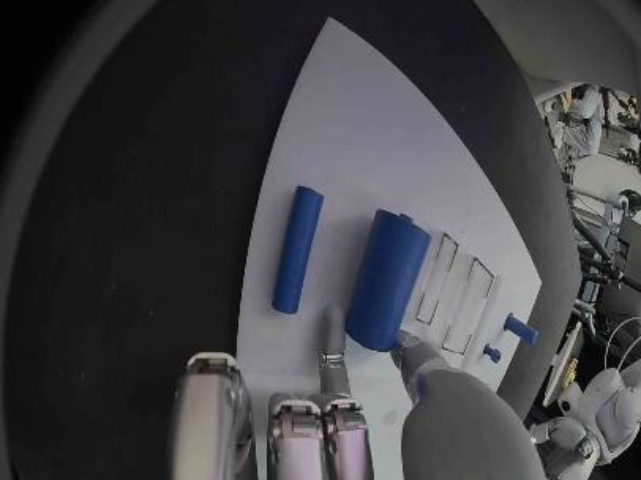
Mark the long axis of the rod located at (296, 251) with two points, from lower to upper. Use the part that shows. (284, 313) and (311, 189)
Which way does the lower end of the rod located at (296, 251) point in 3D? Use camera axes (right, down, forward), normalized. x=-0.29, y=0.96, z=0.00
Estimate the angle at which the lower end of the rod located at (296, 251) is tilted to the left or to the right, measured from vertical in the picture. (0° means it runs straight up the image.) Left by 12°
